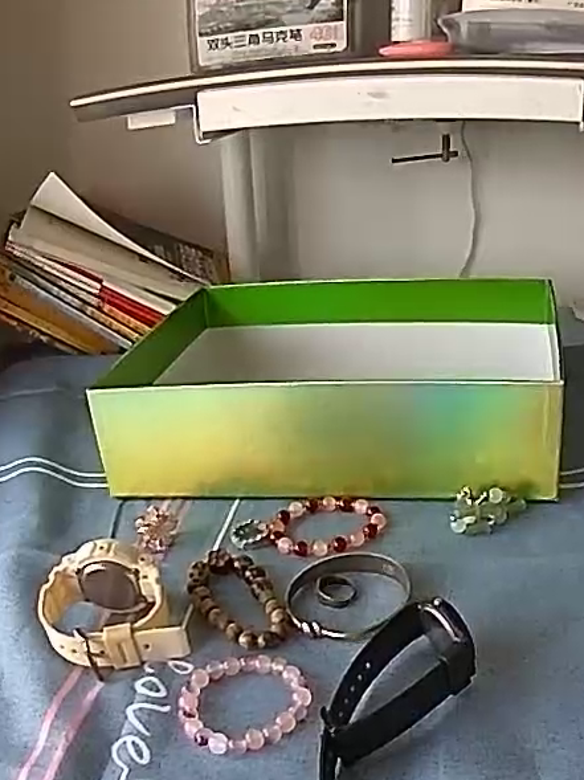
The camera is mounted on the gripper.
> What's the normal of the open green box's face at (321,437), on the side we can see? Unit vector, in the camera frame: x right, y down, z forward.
[-0.24, 0.40, -0.88]
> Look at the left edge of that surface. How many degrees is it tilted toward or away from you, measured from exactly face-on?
away from me by 13°
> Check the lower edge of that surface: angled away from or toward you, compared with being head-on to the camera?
away from me
